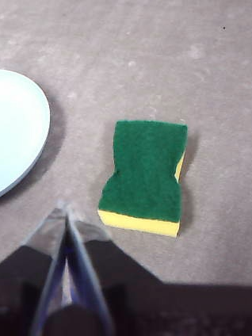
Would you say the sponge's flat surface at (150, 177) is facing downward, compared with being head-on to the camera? no
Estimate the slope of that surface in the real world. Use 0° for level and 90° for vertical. 3°
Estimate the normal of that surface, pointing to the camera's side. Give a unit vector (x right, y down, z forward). (-0.12, -0.52, -0.85)
